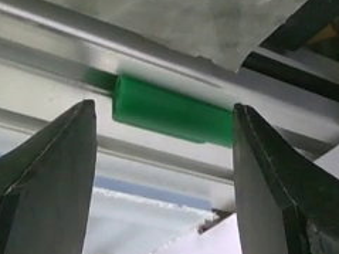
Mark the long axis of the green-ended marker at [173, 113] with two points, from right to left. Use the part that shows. [235, 132] and [112, 95]
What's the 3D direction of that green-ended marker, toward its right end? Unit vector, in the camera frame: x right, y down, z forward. [0.83, 0.23, 0.51]
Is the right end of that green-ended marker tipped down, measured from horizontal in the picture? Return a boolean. true
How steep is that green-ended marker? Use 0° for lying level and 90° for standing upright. 2 deg
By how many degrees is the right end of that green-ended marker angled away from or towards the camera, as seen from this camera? away from the camera by 31 deg
